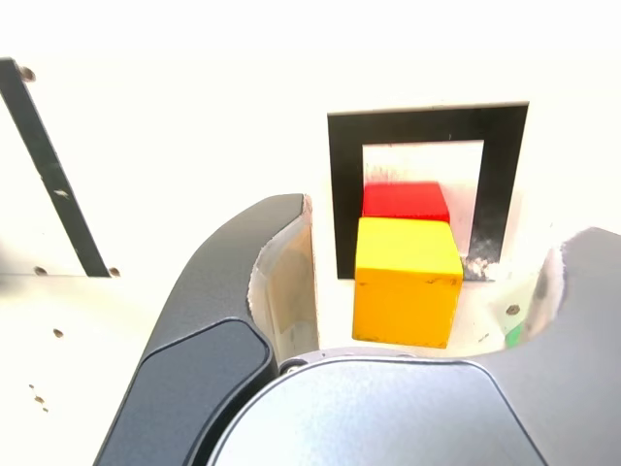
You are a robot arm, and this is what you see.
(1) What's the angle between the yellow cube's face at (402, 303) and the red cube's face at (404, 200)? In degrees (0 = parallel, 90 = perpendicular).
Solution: 87°
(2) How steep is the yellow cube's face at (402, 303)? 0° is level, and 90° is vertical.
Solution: 2°
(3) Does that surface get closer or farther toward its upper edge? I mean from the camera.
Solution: Closer
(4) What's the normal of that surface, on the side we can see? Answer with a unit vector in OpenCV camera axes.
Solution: [-0.16, 0.46, -0.87]
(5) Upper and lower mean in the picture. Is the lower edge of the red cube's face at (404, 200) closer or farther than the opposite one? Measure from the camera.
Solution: Closer
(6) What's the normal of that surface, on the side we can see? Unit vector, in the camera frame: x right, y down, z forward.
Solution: [-0.08, -0.87, -0.49]
